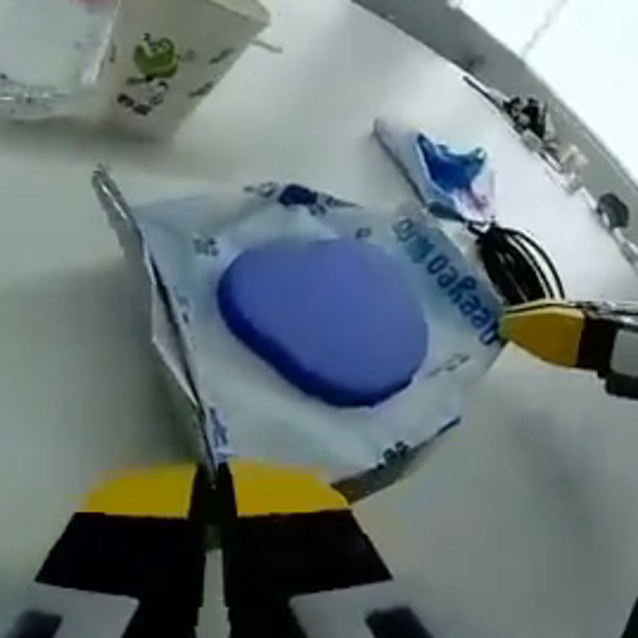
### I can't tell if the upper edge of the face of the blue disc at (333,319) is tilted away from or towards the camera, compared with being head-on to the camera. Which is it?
away from the camera

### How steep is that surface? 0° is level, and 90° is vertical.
4 degrees

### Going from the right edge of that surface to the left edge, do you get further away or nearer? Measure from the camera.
nearer

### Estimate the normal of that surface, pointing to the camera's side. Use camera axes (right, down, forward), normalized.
[0.57, -0.51, -0.64]

